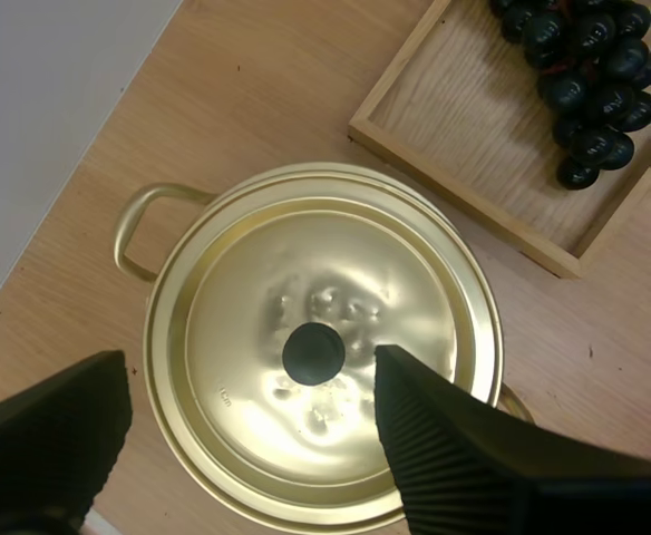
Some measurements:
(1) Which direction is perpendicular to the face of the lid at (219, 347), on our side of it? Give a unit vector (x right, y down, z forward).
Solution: (-0.05, 0.01, -1.00)
